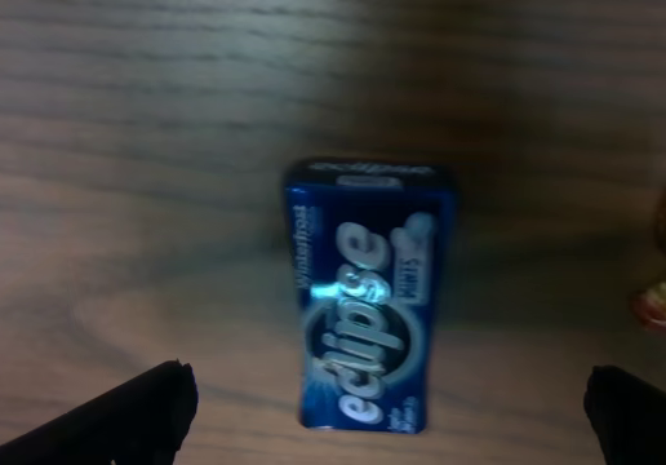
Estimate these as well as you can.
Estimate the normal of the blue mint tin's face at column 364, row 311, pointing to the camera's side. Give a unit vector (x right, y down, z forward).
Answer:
(-0.15, 0.41, -0.90)
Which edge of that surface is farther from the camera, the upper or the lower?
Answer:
The lower edge
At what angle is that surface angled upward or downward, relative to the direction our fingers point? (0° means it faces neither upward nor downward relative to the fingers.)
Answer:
Upward by 3°
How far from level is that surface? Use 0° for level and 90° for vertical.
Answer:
1°
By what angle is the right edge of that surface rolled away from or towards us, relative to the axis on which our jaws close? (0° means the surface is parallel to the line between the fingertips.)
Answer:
0°
